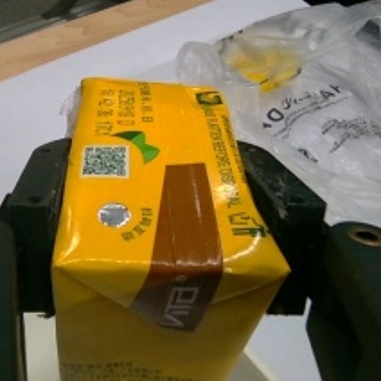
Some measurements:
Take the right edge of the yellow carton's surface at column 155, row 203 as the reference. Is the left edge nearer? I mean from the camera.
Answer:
Yes.
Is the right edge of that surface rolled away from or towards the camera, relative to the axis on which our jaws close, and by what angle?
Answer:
Away from the camera by 3 deg.
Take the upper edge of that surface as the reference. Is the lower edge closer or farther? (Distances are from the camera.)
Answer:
Closer.
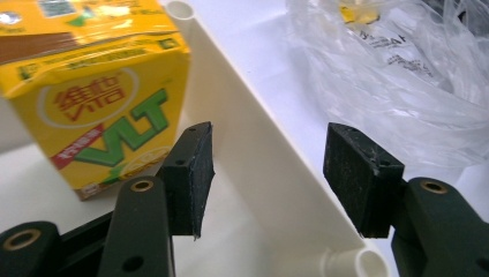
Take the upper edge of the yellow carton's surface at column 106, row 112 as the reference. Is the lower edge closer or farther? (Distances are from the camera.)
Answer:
Farther.
